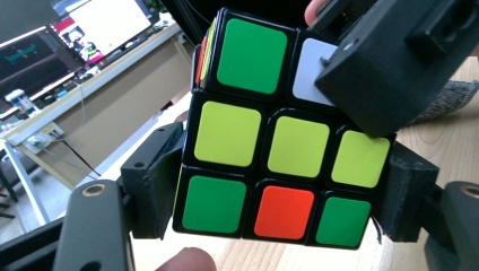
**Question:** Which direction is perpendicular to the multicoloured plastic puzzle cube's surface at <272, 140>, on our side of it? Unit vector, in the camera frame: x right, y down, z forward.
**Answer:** [0.03, 0.24, -0.97]

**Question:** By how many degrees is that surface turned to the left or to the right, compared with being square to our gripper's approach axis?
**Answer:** right by 1°

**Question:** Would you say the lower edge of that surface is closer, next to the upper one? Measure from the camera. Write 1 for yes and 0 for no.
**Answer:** 0

